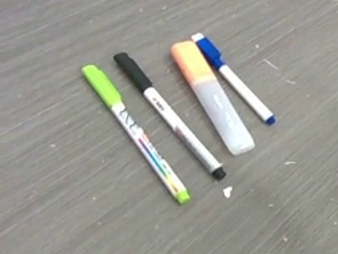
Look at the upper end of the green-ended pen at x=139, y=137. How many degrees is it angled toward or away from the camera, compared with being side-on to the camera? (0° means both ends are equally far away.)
28 deg away from the camera

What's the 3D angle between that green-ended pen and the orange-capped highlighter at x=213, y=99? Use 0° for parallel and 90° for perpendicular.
6 deg

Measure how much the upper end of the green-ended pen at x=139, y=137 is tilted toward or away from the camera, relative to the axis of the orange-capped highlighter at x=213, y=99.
2 deg away from the camera

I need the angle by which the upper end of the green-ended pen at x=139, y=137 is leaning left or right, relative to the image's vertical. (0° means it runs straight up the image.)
36 deg left

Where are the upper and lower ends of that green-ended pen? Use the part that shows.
x=87, y=65 and x=185, y=202

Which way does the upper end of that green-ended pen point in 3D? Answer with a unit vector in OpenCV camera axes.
x=-0.49, y=-0.75, z=0.45

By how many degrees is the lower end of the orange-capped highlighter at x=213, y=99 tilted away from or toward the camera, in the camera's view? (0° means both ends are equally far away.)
26 deg toward the camera

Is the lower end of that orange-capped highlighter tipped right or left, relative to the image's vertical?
right

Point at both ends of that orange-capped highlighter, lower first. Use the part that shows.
x=244, y=152 and x=179, y=42

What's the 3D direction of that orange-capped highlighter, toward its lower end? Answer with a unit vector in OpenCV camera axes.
x=0.41, y=0.81, z=-0.42

